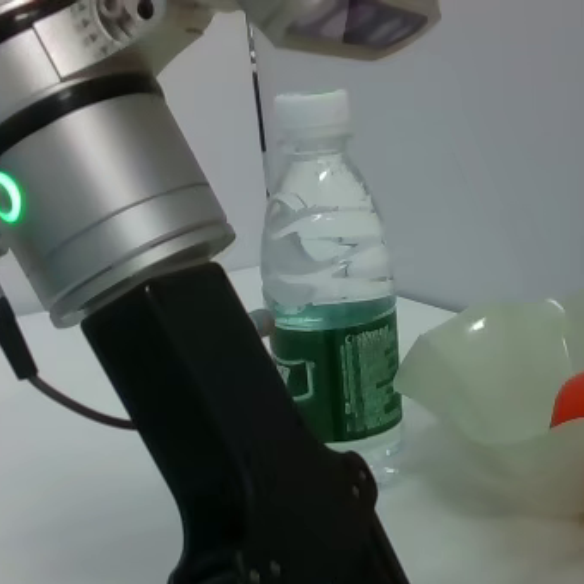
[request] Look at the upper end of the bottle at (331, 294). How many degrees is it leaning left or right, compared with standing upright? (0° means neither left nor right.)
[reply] left by 4°
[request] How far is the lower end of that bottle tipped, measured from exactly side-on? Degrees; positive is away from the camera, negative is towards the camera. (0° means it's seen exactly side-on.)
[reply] 8
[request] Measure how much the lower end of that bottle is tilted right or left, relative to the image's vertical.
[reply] right by 9°
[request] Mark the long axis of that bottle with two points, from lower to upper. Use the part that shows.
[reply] (361, 486) and (299, 92)
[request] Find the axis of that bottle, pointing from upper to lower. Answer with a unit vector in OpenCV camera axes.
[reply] x=0.16, y=0.98, z=0.12
